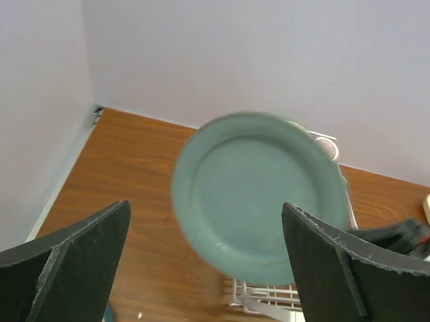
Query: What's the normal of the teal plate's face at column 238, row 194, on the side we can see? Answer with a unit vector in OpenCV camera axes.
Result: x=-0.32, y=0.26, z=-0.91
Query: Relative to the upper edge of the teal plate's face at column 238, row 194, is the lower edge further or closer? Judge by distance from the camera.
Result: further
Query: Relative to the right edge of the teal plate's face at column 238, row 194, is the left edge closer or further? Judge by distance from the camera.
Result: further
